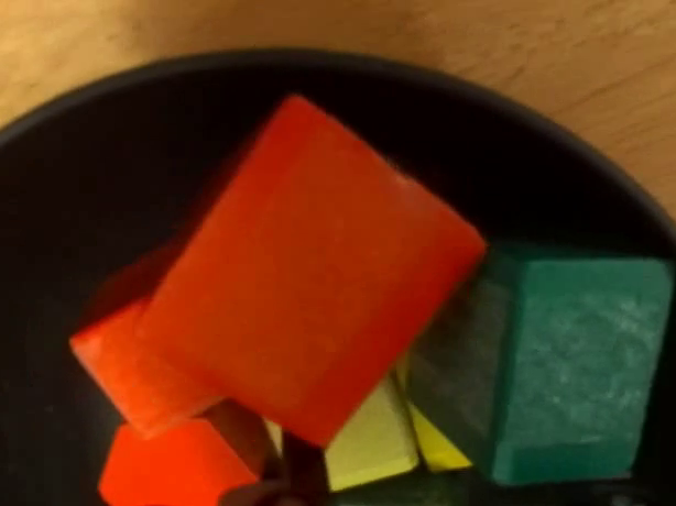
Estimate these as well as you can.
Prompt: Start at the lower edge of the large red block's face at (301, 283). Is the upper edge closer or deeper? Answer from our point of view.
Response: closer

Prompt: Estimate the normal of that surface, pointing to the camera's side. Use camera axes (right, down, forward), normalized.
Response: x=0.15, y=0.23, z=-0.96

